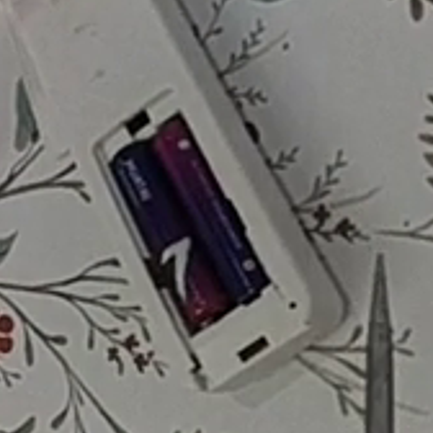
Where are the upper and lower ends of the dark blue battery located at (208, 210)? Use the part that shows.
(163, 122) and (255, 298)
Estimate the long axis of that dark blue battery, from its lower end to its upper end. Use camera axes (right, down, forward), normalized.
(-0.44, -0.82, 0.37)
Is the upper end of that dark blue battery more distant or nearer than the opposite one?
more distant
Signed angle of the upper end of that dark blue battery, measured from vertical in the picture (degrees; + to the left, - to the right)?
28
